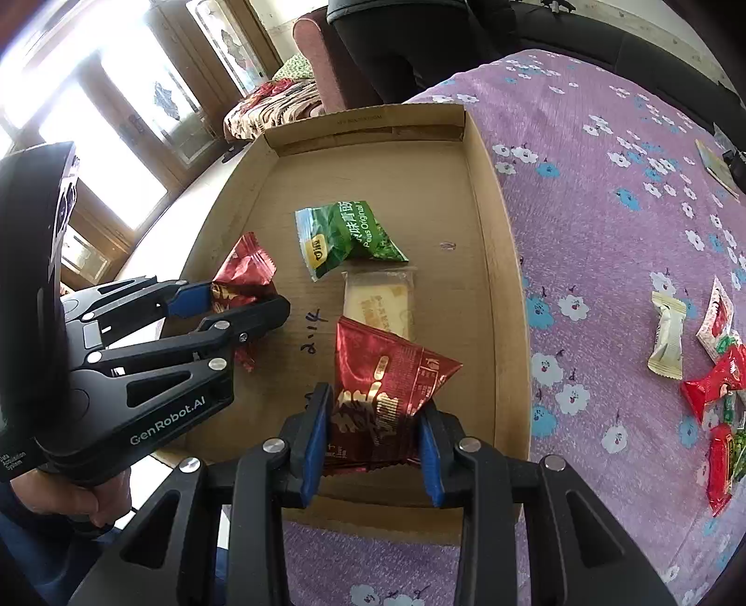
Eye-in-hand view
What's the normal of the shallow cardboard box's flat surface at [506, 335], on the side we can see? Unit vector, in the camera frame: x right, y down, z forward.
[-0.99, -0.08, 0.07]

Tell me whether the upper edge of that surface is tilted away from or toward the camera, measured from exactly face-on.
away

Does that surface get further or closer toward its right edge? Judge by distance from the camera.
closer

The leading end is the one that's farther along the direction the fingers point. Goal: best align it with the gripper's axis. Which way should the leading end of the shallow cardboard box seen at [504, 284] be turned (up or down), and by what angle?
turn it down by 52°

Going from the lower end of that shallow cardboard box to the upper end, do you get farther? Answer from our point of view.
yep

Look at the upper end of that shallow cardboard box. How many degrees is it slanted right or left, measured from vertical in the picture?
left by 8°

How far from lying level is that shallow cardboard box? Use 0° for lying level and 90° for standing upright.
0°

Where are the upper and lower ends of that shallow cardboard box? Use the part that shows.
[464, 114] and [511, 459]

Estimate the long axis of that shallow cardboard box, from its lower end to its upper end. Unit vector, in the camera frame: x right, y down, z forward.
[0.10, -0.89, 0.44]

